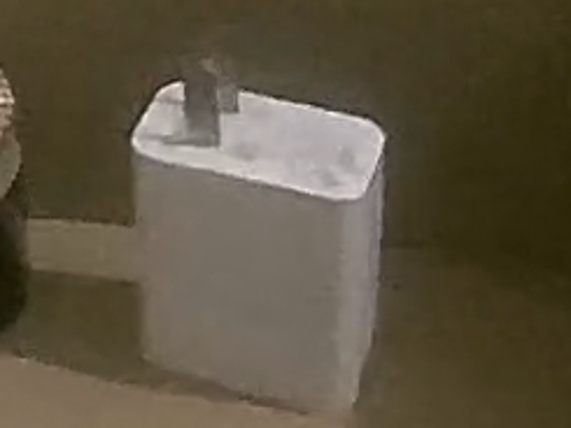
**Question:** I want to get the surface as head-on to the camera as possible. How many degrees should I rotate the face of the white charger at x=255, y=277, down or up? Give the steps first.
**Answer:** Normal (right, down, forward): [-0.24, 0.54, -0.81]
Result: Turn it up by 36 degrees

